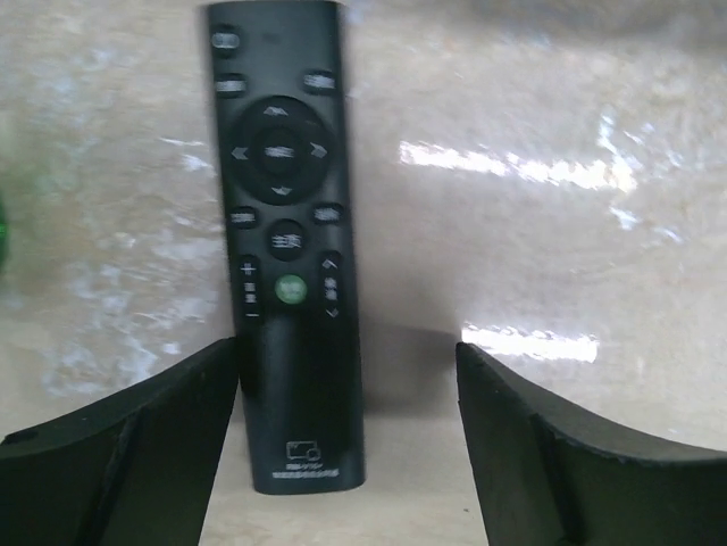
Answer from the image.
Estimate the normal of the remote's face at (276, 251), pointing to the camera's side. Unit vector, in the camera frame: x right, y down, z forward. x=0.03, y=0.18, z=-0.98
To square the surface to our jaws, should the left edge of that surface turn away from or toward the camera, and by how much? Turn it 2° away from the camera
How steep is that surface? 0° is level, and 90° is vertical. 2°
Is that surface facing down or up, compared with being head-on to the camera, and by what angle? 8° down
